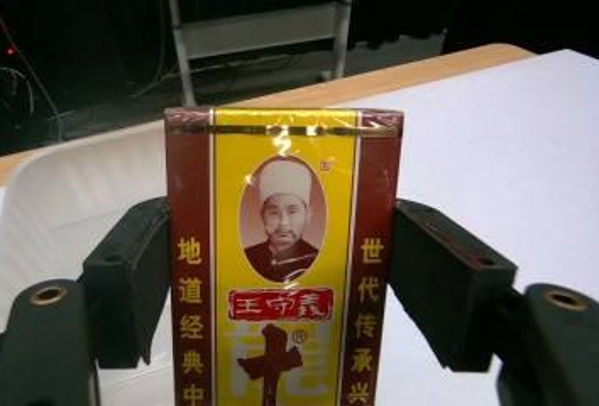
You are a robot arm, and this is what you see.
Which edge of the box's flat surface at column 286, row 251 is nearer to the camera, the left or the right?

Left

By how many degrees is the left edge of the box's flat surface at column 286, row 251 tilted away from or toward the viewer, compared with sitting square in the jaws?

2° toward

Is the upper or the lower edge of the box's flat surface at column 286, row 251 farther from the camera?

Lower

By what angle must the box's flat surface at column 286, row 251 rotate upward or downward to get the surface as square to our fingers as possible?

Turn it 4° down

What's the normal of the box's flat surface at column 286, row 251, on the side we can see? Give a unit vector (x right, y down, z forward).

(0.17, 0.24, -0.96)

